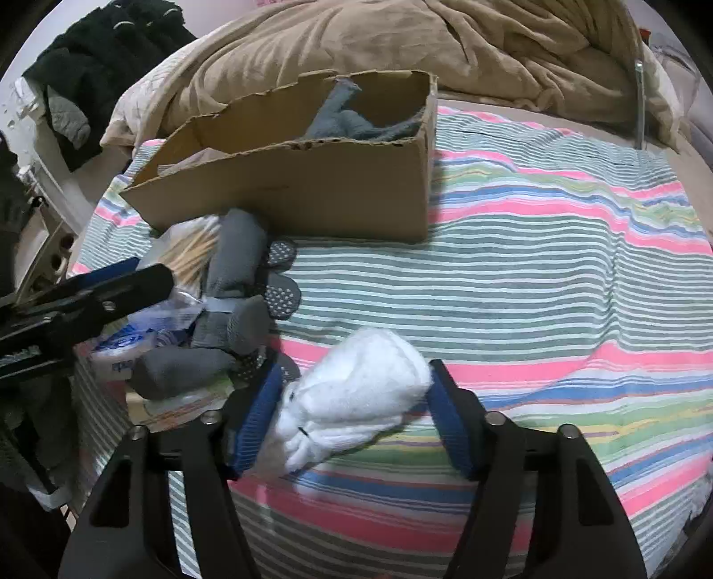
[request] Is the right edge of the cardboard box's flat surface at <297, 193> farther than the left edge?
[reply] no
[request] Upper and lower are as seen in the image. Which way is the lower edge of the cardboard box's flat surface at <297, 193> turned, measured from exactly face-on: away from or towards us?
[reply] away
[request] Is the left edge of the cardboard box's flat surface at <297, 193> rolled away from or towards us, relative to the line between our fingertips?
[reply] away
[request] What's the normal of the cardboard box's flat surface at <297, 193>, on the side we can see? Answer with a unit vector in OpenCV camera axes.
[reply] (-0.24, 0.87, -0.44)
